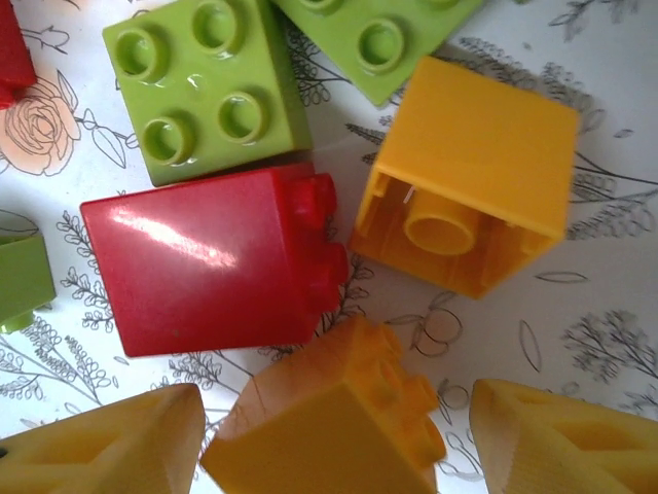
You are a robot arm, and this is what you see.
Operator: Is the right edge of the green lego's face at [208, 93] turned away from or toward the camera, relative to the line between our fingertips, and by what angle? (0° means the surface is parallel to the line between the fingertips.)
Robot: Toward by 8°.
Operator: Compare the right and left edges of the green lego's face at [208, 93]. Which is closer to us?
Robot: Right.
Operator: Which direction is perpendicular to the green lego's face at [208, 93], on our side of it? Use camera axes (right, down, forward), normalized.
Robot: [-0.14, 0.25, -0.96]
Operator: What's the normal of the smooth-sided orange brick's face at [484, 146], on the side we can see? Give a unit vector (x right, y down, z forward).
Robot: [0.12, -0.41, -0.90]
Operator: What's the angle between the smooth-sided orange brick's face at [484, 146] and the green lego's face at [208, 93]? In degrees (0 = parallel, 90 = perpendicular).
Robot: 42°.
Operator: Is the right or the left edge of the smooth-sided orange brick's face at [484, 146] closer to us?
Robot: Left.
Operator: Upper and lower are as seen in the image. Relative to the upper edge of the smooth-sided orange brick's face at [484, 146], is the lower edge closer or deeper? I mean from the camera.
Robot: Closer.
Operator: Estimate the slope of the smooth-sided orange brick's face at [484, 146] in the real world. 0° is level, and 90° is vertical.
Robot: 42°.
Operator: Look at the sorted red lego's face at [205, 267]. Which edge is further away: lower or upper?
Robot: Lower.
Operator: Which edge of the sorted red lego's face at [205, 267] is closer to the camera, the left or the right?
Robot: Right.
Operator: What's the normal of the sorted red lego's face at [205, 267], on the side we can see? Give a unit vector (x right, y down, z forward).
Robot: [-0.15, 0.23, -0.96]
